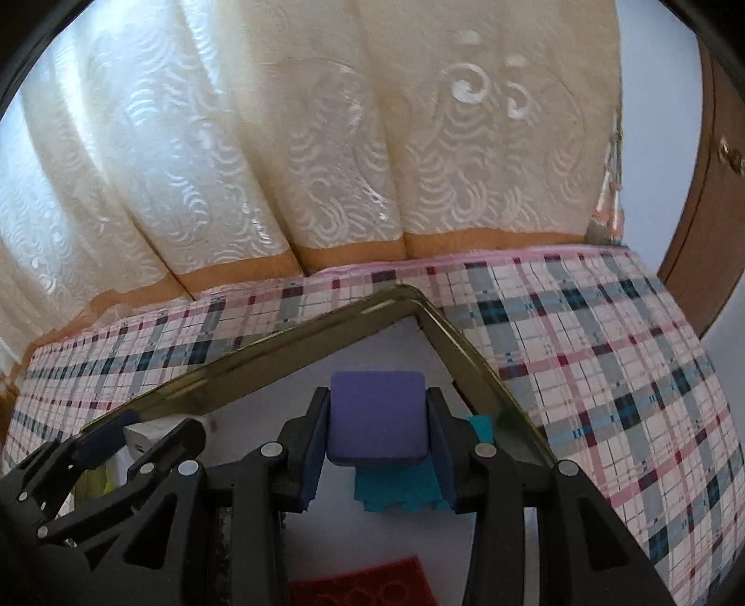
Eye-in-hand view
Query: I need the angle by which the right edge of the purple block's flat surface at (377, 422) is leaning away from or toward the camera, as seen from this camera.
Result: Toward the camera by 6 degrees
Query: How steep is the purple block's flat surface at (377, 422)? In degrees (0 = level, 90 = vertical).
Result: 7 degrees
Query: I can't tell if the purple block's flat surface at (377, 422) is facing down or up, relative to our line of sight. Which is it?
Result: Up
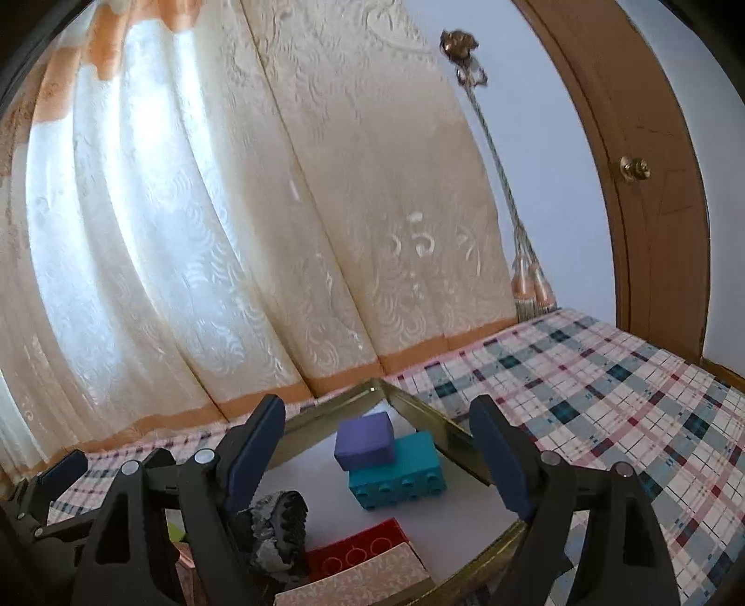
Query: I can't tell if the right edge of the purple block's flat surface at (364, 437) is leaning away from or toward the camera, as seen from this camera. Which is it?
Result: Toward the camera
